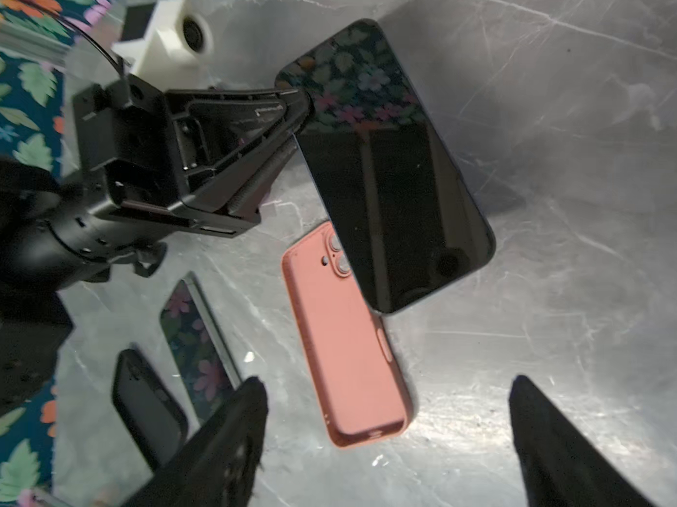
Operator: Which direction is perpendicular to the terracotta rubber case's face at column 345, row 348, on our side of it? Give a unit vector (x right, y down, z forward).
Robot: x=-0.61, y=0.04, z=-0.79
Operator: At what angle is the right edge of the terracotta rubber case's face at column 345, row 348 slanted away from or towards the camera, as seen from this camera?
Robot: 38 deg towards
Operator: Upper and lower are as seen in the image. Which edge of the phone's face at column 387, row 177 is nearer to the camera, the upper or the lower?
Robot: lower
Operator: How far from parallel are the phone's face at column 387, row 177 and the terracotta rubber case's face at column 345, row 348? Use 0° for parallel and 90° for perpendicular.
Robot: 24 deg
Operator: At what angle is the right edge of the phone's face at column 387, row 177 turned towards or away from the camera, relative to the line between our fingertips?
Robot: 10 deg towards
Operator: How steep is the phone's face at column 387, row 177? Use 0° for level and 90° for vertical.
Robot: 23 deg
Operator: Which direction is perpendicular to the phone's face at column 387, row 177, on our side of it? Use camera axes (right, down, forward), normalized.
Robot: x=-0.28, y=-0.14, z=-0.95
